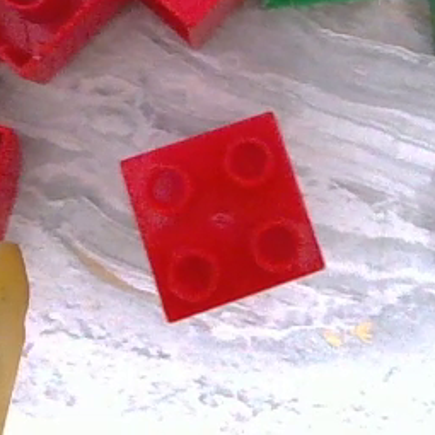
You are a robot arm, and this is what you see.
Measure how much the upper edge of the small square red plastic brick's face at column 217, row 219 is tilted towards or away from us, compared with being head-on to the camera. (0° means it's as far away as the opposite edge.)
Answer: 7 degrees towards
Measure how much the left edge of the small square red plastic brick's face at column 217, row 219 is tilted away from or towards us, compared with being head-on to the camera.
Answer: 1 degree away
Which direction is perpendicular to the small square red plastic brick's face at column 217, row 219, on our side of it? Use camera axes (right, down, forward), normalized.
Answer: [-0.02, 0.12, -0.99]
